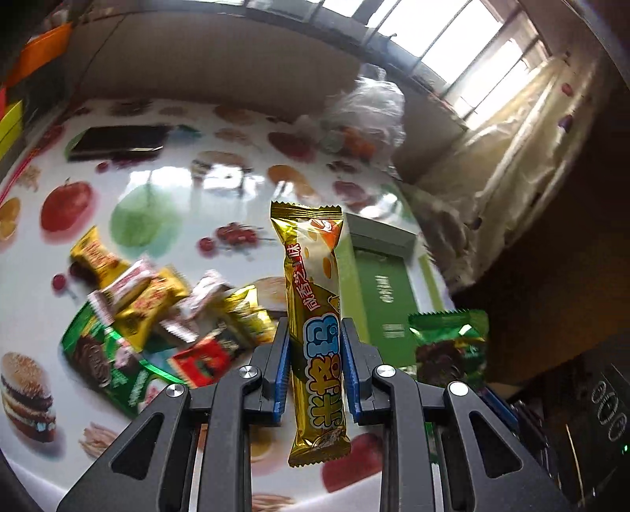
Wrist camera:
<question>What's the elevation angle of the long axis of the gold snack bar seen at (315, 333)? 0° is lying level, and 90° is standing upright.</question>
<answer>20 degrees</answer>
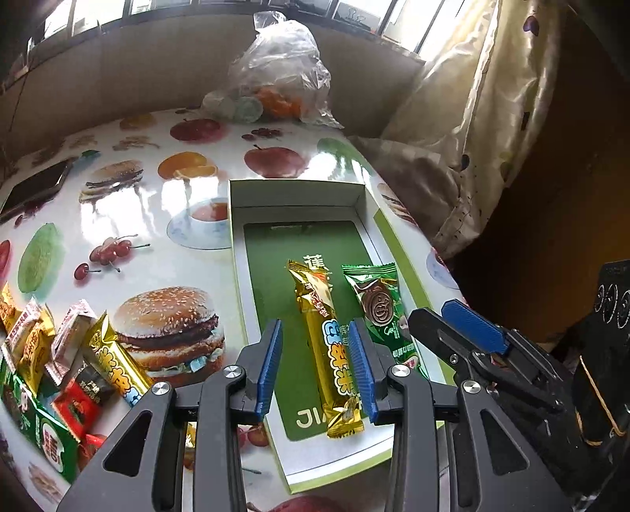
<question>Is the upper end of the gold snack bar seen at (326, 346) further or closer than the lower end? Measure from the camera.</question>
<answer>Further</answer>
